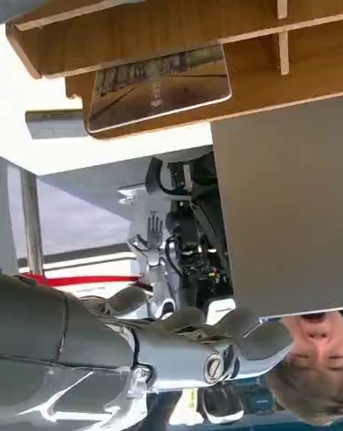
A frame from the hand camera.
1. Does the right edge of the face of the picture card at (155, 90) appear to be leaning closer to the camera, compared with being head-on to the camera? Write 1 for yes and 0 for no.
1
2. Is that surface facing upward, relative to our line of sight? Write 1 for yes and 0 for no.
1
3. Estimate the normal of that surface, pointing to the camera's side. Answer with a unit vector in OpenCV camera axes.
[-0.26, -0.56, -0.78]
